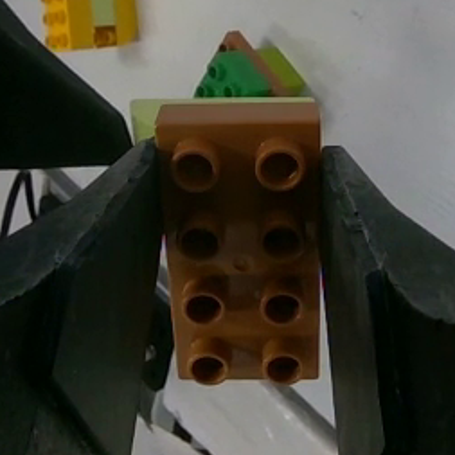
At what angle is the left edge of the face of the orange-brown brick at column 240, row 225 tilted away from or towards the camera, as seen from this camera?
2 degrees away.
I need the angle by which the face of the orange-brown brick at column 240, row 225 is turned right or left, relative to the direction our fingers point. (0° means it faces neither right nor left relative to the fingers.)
1 degree right.
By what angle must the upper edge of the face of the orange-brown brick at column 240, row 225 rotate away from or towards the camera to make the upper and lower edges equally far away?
Turn it 31 degrees away from the camera.
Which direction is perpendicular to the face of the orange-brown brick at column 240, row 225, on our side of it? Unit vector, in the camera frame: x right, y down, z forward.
[-0.05, 0.51, -0.86]
